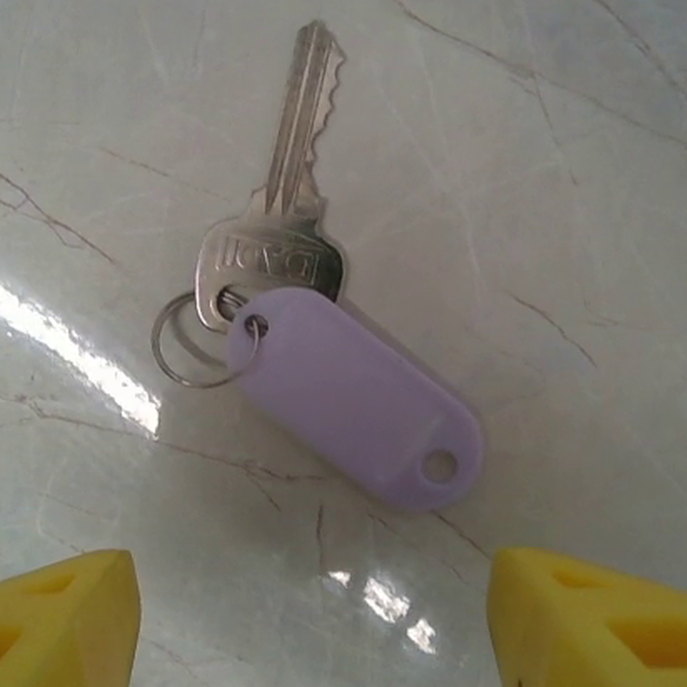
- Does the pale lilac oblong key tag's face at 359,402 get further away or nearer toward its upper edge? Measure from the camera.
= Nearer
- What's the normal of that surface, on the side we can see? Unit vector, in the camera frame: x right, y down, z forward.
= x=-0.04, y=0.14, z=-0.99
